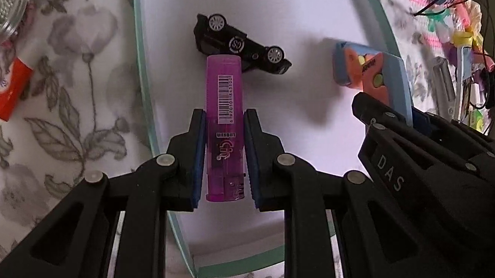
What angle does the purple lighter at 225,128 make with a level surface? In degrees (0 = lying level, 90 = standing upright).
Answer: 2 degrees
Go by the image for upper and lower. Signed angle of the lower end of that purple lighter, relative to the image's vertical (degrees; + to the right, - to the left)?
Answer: 1
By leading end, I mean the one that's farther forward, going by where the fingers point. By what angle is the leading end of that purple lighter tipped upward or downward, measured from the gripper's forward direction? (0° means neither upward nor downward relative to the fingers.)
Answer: 55 degrees up
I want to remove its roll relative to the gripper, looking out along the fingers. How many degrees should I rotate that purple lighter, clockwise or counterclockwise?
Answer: Turn it 1 degree CW
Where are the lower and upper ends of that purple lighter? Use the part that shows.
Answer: 226,201 and 224,54
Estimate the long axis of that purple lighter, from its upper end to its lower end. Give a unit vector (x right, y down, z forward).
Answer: x=0.03, y=1.00, z=0.01
